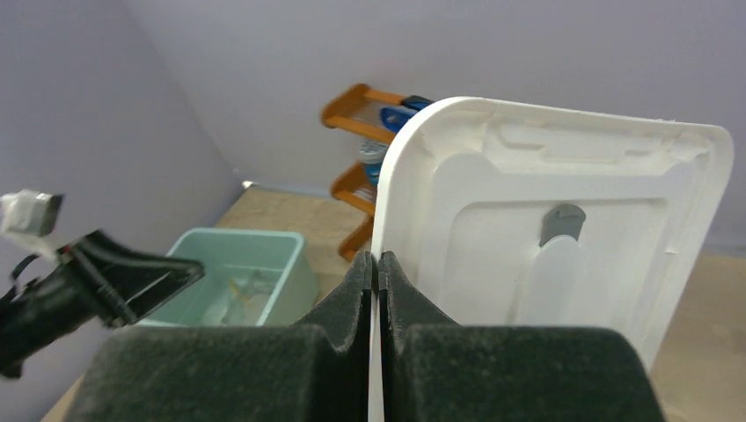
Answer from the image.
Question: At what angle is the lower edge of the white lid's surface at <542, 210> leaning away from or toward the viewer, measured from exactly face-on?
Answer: 23 degrees away

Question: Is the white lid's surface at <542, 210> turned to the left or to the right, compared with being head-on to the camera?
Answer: right

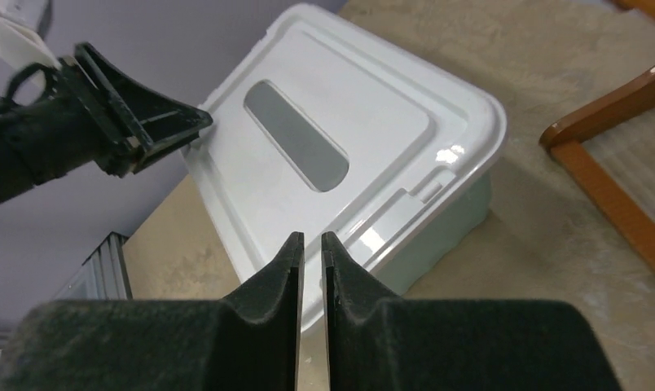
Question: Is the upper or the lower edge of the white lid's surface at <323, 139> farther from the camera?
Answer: upper

